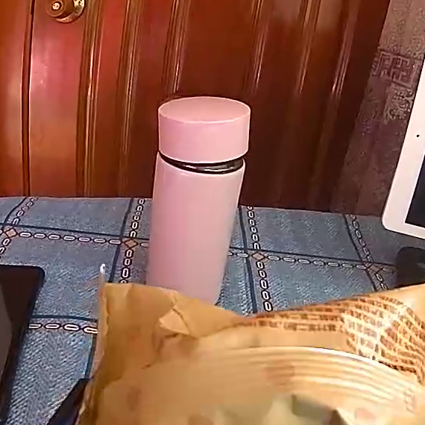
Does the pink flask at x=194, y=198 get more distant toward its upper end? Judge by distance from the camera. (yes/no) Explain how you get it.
Ends: upper x=209, y=96; lower x=182, y=300
Axis, lower to upper (right, down, forward): [0.13, -0.86, -0.49]
Result: no
